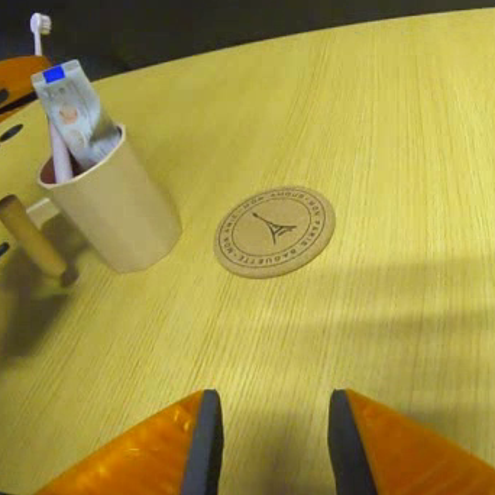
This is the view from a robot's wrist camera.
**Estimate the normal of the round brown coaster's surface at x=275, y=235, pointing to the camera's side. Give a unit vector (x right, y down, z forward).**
x=-0.37, y=-0.66, z=-0.66

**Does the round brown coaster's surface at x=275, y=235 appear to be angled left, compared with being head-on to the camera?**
Yes.

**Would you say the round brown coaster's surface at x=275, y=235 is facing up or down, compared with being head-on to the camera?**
Up.

